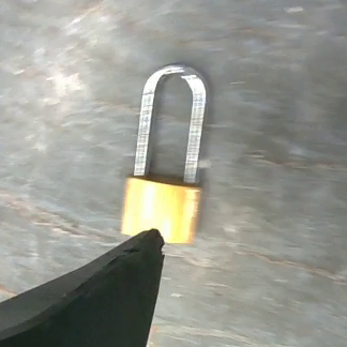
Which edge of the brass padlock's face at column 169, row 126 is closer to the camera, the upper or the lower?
the upper edge
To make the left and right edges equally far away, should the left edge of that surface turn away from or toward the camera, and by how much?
turn it 11 deg toward the camera
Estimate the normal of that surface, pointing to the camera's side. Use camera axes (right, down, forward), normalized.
[-0.17, 0.30, -0.94]
